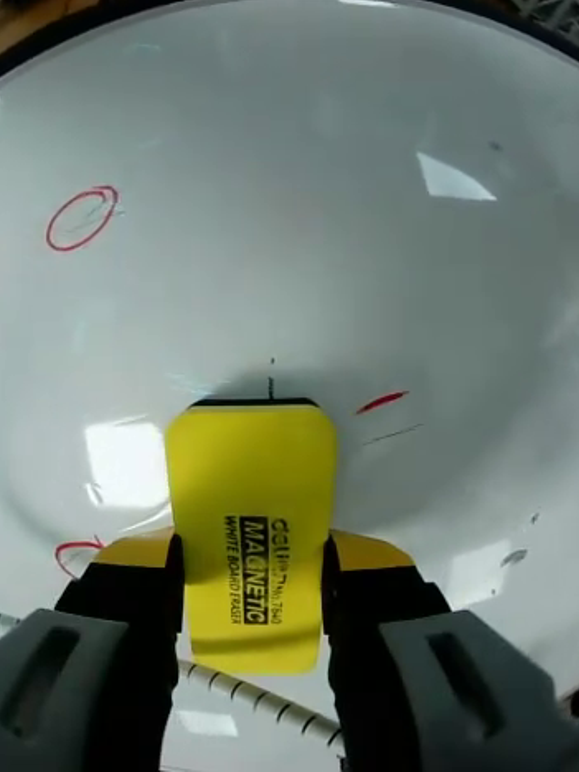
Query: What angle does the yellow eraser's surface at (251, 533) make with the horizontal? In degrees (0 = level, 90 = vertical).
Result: 4 deg
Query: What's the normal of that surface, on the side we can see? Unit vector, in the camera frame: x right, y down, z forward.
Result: [0.06, 0.03, -1.00]
